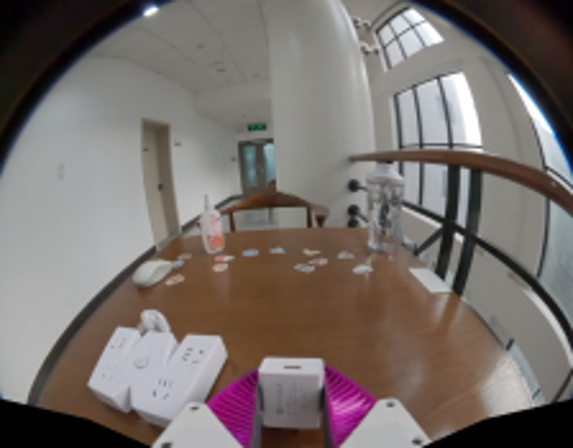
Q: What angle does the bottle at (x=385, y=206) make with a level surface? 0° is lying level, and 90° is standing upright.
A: 86 degrees
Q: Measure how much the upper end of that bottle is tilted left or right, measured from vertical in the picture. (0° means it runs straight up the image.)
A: Right by 1 degree
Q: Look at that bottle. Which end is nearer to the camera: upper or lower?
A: Upper
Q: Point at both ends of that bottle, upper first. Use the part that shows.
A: (x=384, y=162) and (x=382, y=252)
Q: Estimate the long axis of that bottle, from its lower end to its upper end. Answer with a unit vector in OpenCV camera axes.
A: x=-0.11, y=-0.96, z=-0.27
